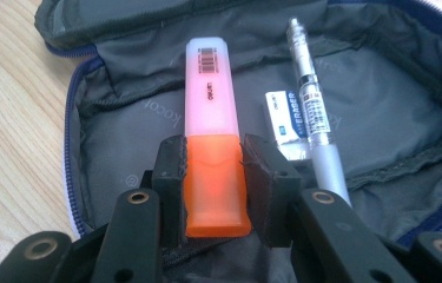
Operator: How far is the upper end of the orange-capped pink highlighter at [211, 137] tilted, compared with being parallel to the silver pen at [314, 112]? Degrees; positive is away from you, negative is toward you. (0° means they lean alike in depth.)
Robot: 3
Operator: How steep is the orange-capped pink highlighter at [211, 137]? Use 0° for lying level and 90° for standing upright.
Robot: 3 degrees
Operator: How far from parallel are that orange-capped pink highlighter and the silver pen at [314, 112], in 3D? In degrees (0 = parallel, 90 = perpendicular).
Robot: 3 degrees
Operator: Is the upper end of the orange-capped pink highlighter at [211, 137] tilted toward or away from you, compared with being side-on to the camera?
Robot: away
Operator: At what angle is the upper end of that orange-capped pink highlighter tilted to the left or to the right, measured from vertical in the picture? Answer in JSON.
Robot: {"direction": "left", "degrees": 3}
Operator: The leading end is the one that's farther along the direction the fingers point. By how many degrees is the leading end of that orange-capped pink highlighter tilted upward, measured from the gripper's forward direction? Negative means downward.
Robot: 44
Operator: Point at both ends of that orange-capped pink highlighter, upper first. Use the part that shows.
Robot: [205, 37] and [216, 237]
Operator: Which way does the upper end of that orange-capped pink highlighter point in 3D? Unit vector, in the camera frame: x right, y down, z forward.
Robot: x=-0.07, y=-0.88, z=0.48
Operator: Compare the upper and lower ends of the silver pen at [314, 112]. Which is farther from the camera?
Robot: upper
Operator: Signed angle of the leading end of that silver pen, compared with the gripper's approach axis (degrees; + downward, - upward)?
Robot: -47
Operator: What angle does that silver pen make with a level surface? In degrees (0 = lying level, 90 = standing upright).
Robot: 0 degrees
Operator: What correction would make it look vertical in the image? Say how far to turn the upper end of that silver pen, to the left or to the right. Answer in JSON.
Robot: {"turn": "right", "degrees": 13}
